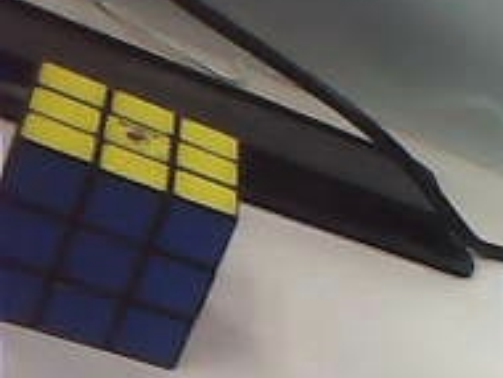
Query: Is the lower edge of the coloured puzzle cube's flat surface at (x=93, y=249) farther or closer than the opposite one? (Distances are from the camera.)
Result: Farther
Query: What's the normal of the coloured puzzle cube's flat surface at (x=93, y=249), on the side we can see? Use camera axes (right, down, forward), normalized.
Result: (-0.01, 0.45, -0.89)
